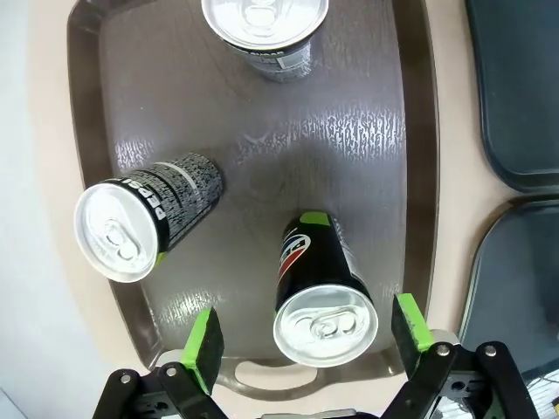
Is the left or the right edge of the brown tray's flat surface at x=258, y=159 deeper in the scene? left
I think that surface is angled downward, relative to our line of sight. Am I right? yes
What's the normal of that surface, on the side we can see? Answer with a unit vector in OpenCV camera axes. [-0.08, 0.30, -0.95]
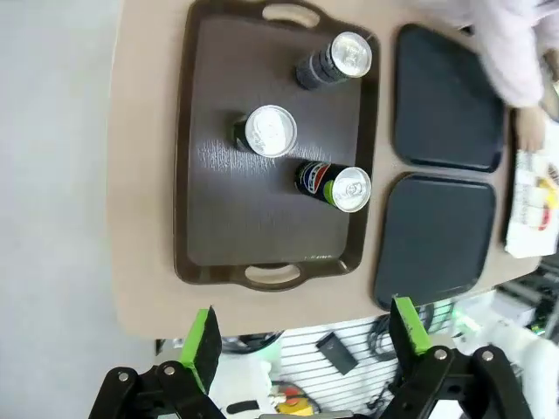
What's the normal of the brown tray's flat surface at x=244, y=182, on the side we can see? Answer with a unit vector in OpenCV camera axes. [0.31, 0.22, -0.93]
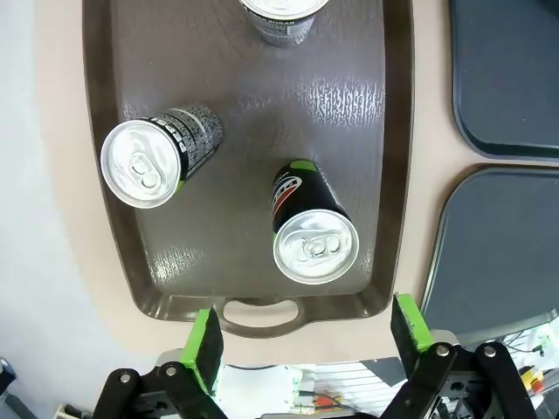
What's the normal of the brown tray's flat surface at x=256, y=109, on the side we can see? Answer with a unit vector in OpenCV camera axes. [-0.01, 0.40, -0.92]
